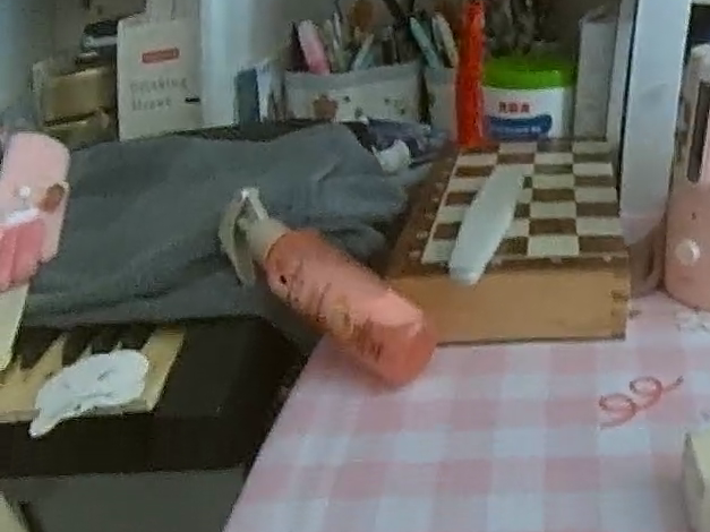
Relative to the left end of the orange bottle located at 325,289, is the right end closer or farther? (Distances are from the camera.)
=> closer
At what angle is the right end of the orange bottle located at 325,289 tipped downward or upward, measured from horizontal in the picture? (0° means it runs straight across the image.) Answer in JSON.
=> {"direction": "down", "degrees": 37}
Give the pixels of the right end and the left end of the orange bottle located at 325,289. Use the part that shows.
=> 427,364 and 226,212
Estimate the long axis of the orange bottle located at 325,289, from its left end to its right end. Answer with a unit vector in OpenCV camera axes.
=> [0.70, 0.48, -0.53]
